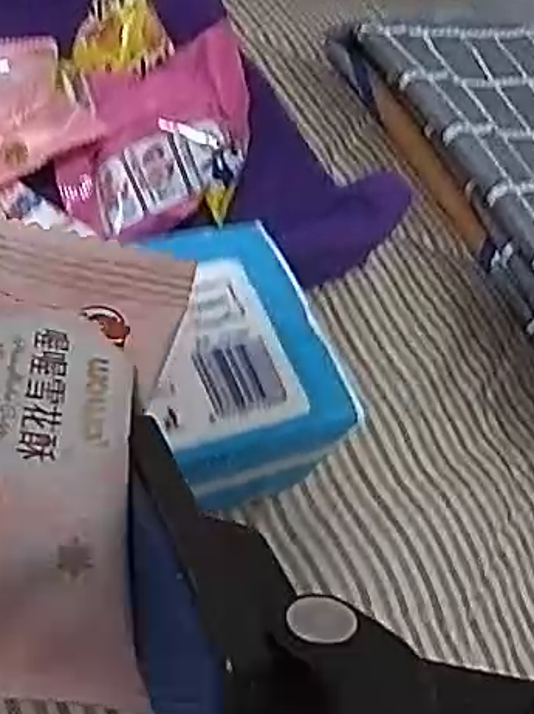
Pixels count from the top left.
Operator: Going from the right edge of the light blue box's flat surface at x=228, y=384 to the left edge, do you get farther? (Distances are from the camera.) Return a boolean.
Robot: False
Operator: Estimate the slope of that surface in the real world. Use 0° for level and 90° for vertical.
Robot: 3°
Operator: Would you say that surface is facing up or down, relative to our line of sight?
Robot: Up
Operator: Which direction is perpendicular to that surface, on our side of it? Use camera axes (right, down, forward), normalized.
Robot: (0.48, -0.51, -0.71)
